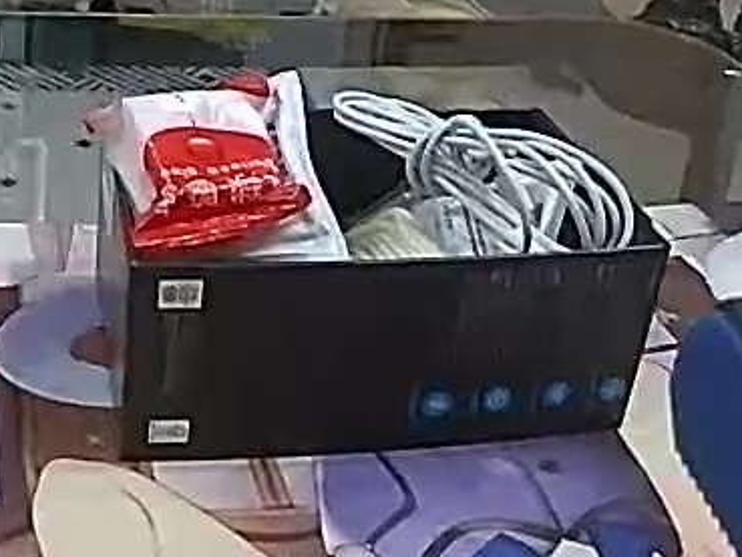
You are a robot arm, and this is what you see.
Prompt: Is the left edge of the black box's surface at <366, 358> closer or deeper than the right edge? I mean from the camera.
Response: closer

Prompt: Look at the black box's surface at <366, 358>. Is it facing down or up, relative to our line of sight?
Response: down

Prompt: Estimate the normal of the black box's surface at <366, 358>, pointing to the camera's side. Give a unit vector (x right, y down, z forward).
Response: [0.27, 0.51, -0.82]

